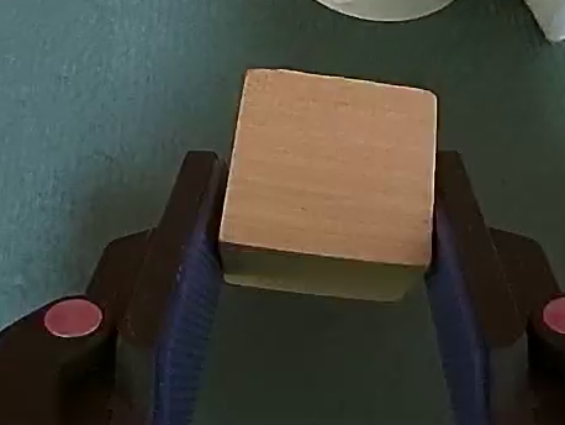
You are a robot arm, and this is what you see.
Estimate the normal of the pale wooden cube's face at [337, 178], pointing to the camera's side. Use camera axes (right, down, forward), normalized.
(0.02, -0.34, -0.94)

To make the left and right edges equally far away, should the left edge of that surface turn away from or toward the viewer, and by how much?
turn it away from the viewer by 5 deg

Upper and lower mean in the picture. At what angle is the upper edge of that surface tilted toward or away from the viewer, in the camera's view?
away from the viewer by 22 deg

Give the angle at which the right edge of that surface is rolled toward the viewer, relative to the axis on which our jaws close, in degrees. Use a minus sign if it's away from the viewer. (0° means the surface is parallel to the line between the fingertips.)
-3

